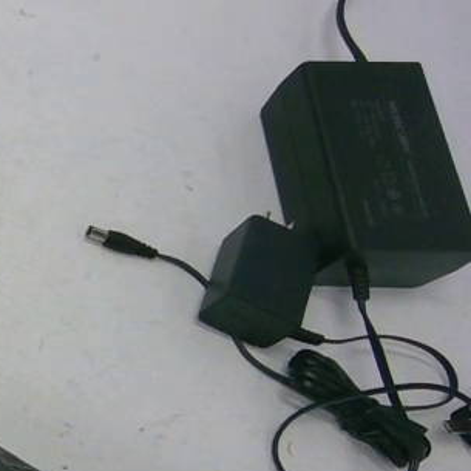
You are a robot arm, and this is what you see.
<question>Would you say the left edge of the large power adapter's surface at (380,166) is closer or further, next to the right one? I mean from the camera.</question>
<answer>Closer</answer>
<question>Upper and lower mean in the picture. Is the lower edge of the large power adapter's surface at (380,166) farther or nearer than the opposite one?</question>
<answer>Nearer</answer>
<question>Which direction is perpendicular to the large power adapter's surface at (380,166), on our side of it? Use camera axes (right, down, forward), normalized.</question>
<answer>x=0.46, y=-0.48, z=-0.75</answer>
